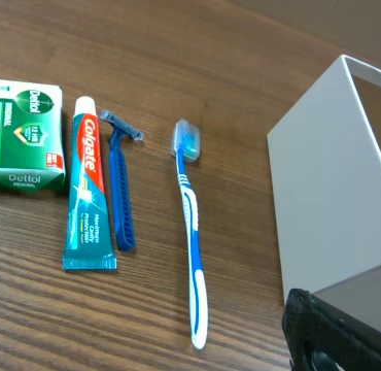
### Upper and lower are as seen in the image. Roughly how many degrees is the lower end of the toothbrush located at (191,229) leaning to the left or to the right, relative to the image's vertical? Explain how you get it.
Ends: lower (203,348); upper (180,120)
Result: right by 6°

